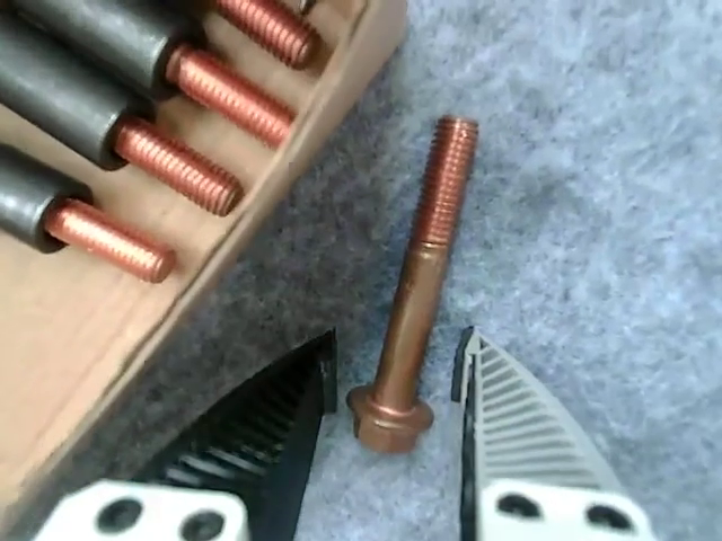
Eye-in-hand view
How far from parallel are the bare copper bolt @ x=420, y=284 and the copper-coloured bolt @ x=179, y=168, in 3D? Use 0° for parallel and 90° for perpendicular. 69 degrees.
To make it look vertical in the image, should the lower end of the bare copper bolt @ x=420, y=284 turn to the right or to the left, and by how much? Turn it right by 14 degrees.
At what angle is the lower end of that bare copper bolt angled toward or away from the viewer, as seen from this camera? Away by 16 degrees.
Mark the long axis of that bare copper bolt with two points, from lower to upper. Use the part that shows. x=379, y=452 and x=460, y=118
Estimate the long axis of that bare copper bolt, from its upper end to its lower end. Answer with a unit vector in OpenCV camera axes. (-0.20, 0.95, 0.25)
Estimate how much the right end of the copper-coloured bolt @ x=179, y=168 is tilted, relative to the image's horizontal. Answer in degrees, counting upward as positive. -32
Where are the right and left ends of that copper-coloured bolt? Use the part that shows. x=237, y=204 and x=115, y=129
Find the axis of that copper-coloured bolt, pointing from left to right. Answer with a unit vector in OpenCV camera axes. (0.85, 0.52, 0.10)
